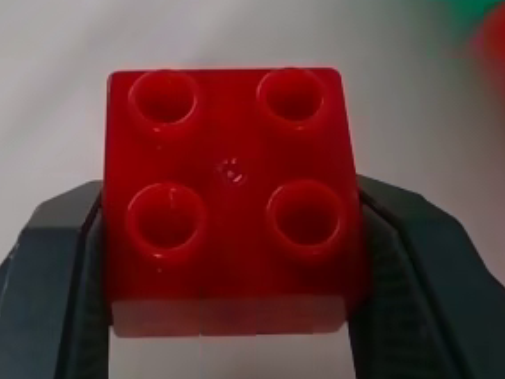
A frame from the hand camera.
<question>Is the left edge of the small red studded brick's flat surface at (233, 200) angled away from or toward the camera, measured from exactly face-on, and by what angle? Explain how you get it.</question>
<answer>Normal (right, down, forward): x=0.05, y=-0.36, z=-0.93
Result: 2° toward</answer>
